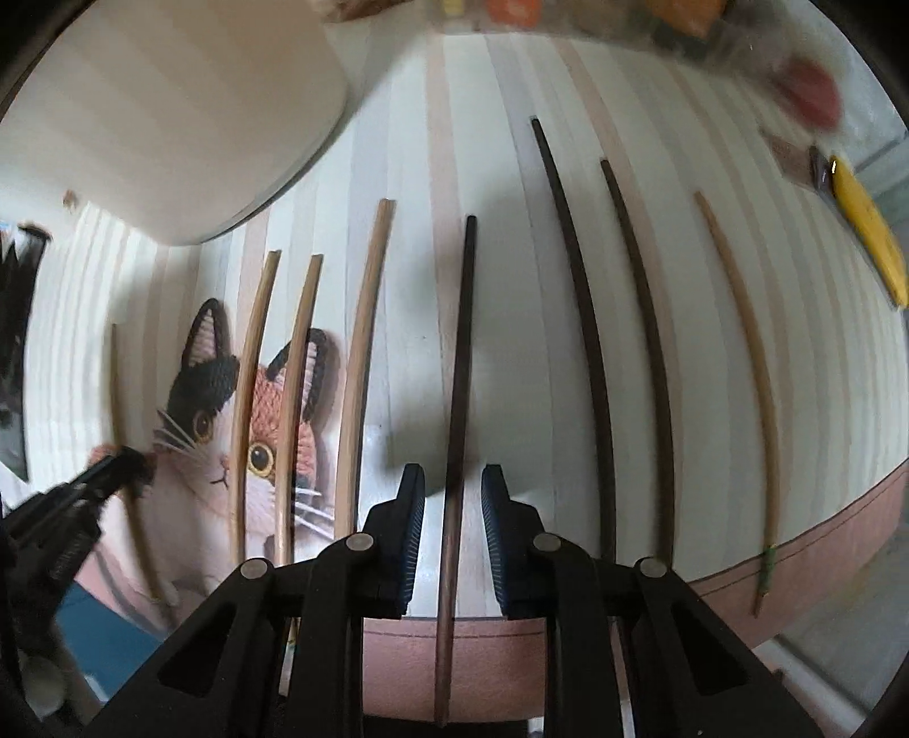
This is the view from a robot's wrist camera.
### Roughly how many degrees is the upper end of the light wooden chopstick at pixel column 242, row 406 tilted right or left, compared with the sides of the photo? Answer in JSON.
{"direction": "right", "degrees": 7}

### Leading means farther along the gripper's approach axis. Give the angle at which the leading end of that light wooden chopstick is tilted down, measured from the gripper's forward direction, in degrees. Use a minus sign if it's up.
-73

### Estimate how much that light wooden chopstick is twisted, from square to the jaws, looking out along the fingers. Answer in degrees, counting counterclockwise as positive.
-9

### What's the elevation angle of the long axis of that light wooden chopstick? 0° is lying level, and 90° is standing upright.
0 degrees

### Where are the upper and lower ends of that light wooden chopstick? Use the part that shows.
column 275, row 250 and column 239, row 565

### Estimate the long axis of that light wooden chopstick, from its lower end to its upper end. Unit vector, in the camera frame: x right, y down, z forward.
(0.15, -0.98, 0.10)

